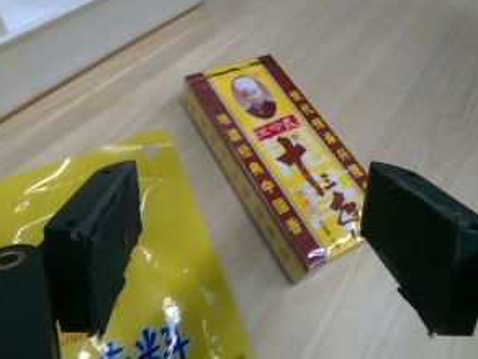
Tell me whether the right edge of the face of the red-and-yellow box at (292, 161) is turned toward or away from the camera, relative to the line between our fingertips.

Away

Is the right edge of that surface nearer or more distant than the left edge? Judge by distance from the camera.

More distant

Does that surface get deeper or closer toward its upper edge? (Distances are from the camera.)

Deeper

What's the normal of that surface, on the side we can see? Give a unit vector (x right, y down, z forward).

x=0.20, y=-0.50, z=-0.84

